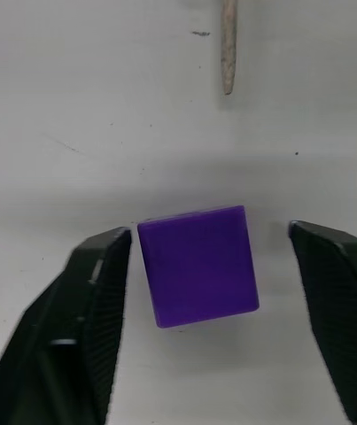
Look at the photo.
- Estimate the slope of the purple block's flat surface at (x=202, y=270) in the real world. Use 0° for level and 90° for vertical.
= 8 deg.
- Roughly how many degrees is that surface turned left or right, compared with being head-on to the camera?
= Left by 1 deg.
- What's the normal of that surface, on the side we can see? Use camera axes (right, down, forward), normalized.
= [-0.08, 0.05, -1.00]
